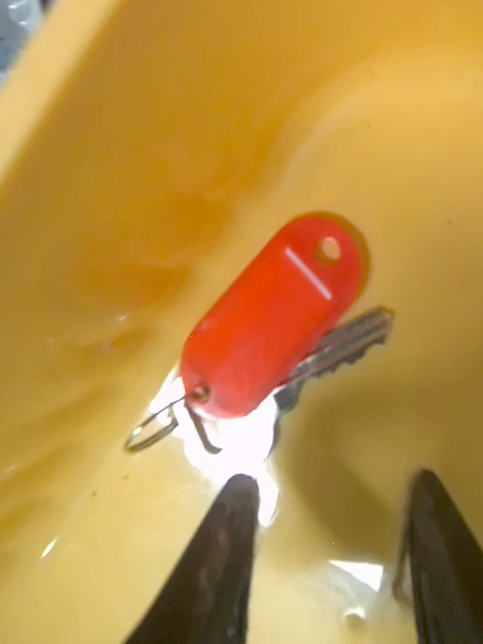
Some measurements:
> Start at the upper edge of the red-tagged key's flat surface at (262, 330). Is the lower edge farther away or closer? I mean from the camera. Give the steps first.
Normal (right, down, forward): [-0.23, 0.29, -0.93]
Result: farther away
